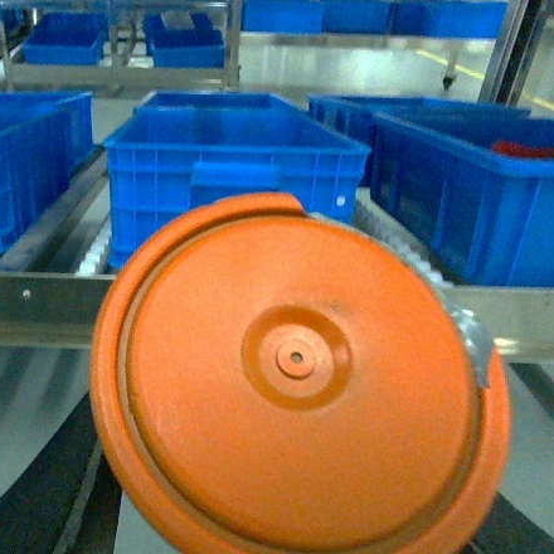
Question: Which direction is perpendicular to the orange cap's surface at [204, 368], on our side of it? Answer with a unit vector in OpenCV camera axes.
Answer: (0.18, -0.12, -0.98)

